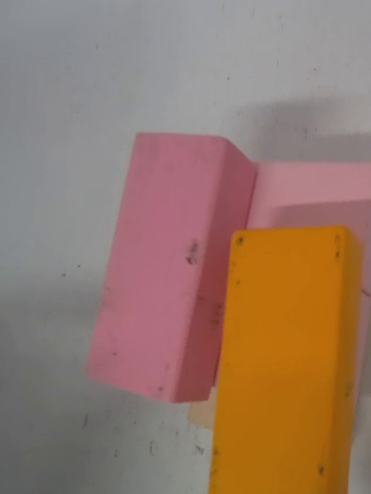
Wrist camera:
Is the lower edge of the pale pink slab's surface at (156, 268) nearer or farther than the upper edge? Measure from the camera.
Nearer.

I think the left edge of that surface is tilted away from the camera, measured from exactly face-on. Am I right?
Yes.

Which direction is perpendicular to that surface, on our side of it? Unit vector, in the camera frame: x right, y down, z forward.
(-0.59, -0.25, -0.77)

